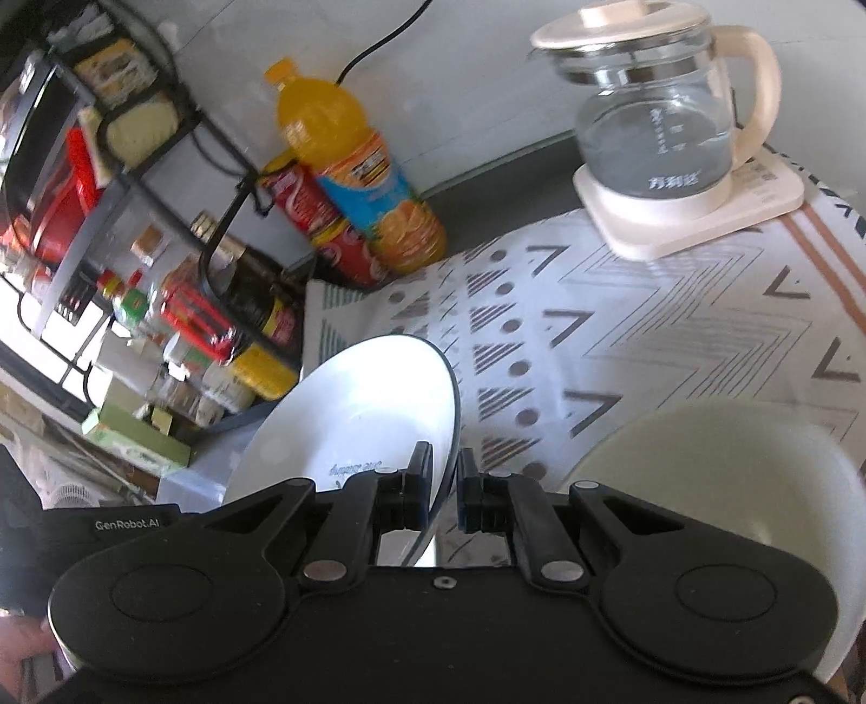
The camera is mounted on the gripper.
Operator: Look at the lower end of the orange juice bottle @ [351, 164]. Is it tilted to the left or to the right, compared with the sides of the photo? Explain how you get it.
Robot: Ends: lower [426, 268]; upper [275, 63]
Result: to the right
